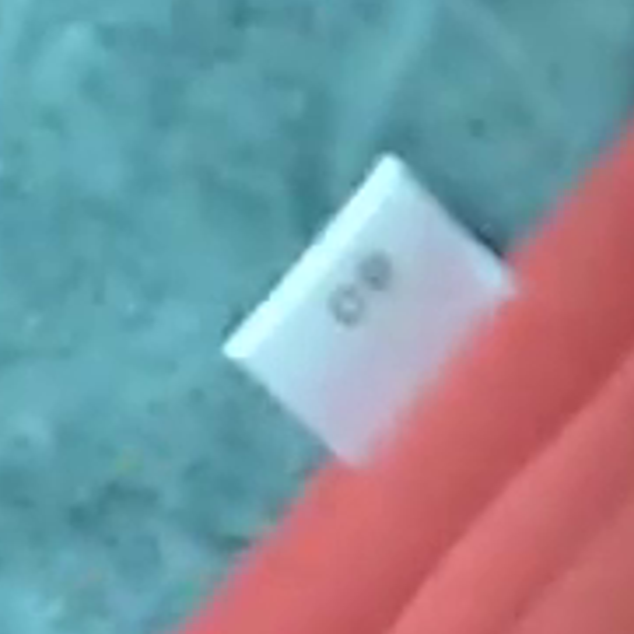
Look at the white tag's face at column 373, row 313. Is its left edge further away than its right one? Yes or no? No
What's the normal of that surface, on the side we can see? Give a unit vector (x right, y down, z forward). (0.21, 0.18, -0.96)
